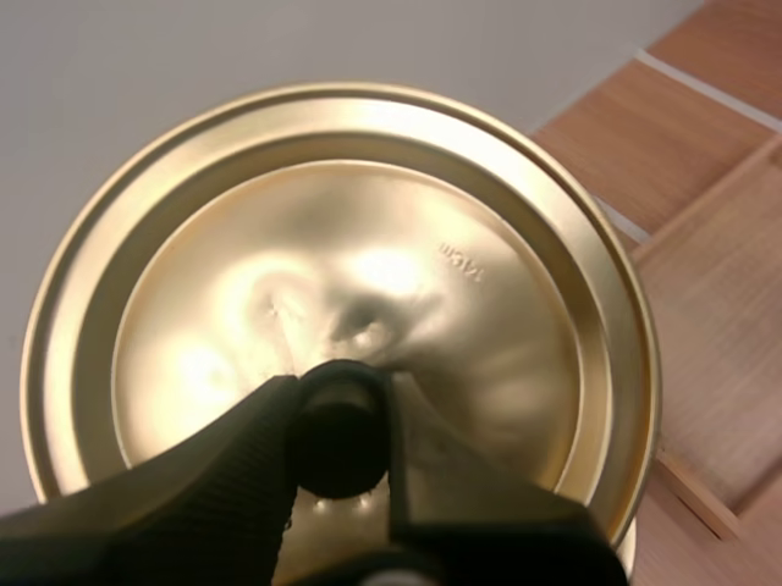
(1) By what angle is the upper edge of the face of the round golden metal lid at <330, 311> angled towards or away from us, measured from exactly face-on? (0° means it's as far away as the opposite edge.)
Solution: 3 degrees towards us.
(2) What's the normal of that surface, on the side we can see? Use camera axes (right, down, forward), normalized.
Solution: (-0.01, 0.02, -1.00)
